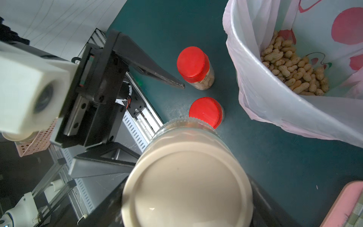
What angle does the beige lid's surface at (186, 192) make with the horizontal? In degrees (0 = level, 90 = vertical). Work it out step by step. Normal (right, down, forward): x=-0.04, y=0.10, z=-0.99
Up: x=-0.36, y=-0.03, z=-0.93
Result: 20°
